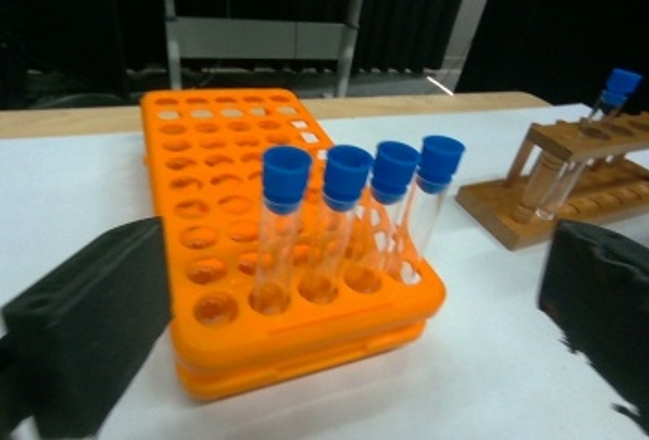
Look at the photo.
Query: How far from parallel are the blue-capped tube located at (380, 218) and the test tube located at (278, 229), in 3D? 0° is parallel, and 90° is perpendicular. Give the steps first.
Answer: Ends: upper (400, 143); lower (361, 292)
Axis, lower to upper (right, down, forward): (0.10, -0.72, -0.69)
Other ends: upper (287, 146); lower (269, 314)
Other axis, lower to upper: (0.15, -0.75, -0.64)
Result: 5 deg.
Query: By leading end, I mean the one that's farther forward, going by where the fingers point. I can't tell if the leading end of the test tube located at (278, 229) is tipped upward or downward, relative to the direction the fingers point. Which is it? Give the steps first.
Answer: Ends: lower (269, 314); upper (287, 146)
Axis, upper to lower (right, down, forward): (-0.15, 0.75, 0.64)
Fingers: (-0.01, -0.32, 0.95)
Result: Downward.
